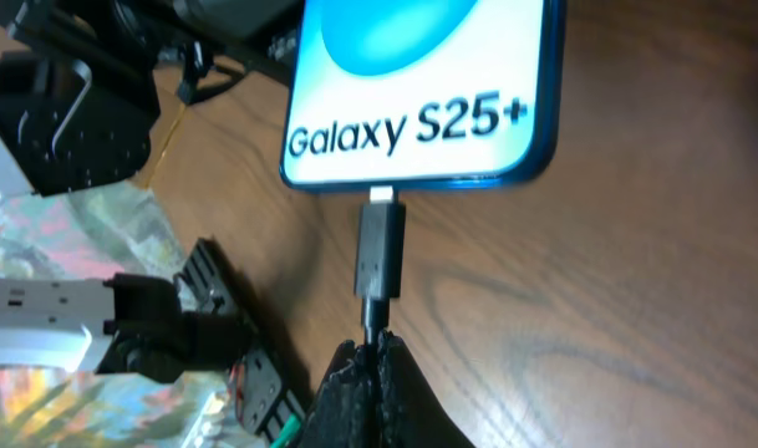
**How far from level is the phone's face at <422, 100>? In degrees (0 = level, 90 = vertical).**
10 deg

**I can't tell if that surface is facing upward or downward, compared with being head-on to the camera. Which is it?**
up

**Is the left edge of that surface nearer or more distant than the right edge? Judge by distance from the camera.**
more distant

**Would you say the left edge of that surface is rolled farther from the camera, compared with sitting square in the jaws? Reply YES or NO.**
YES

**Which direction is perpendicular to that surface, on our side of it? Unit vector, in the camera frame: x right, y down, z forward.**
x=-0.59, y=-0.10, z=-0.80

